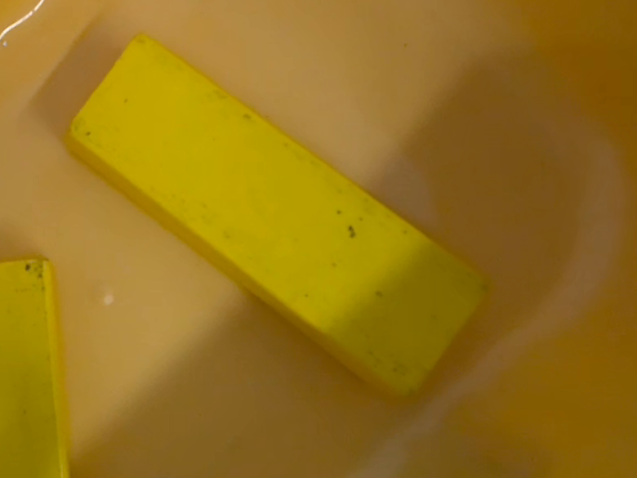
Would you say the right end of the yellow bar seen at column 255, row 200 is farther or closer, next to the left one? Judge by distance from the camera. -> Farther.
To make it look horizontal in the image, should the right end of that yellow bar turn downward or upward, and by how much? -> Turn it 38° up.
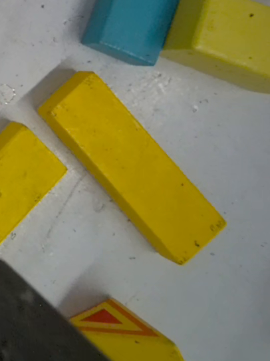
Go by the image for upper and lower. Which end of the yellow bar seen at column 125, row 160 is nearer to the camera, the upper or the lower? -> Upper.
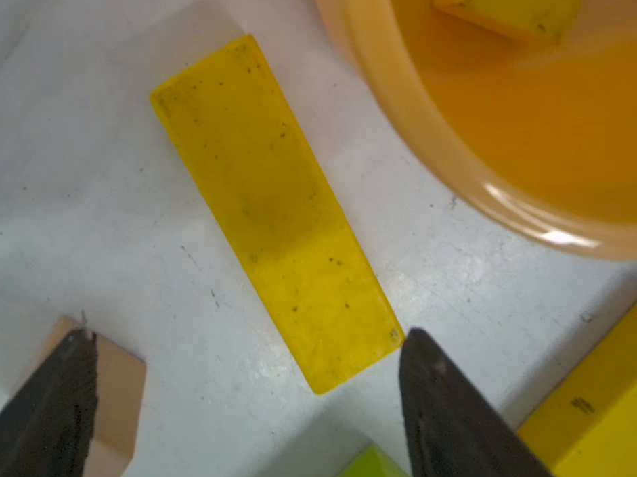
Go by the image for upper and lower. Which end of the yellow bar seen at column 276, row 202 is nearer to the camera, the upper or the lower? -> Upper.
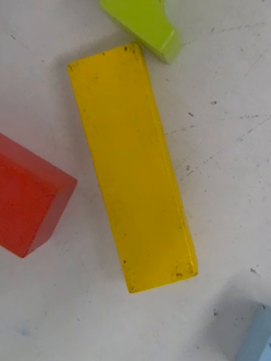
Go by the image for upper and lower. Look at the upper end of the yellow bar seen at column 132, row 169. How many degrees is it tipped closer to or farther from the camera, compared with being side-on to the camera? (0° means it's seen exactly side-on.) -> 4° closer.
